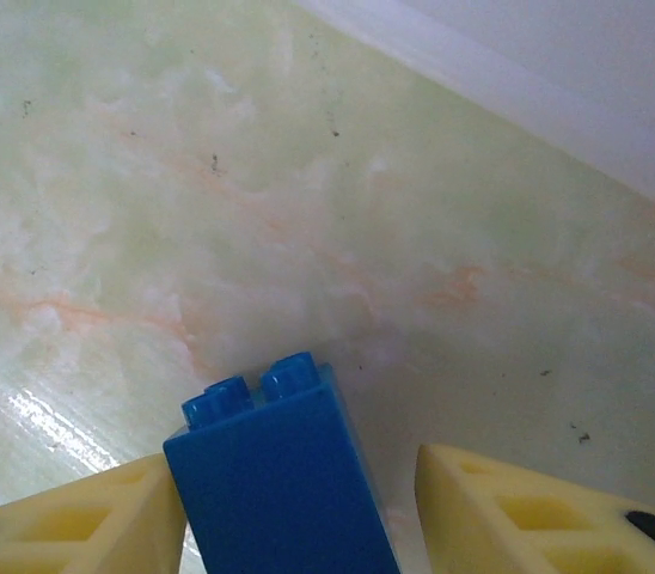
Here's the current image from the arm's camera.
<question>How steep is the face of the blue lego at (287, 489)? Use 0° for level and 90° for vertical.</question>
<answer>2 deg</answer>
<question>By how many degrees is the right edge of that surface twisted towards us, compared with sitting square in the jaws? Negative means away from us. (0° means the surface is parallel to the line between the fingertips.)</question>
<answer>3</answer>
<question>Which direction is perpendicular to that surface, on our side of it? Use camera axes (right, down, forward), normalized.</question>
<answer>(0.01, -0.04, -1.00)</answer>
